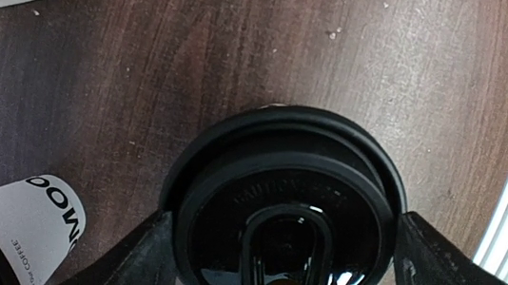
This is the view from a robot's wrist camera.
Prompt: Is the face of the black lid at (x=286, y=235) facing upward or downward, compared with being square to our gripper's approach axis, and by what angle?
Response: Up by 19°

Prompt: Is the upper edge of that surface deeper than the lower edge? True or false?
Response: False

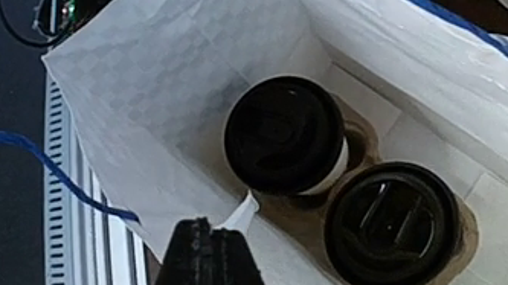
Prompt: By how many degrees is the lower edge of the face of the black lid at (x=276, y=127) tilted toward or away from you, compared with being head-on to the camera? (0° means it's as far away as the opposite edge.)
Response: Toward by 16°

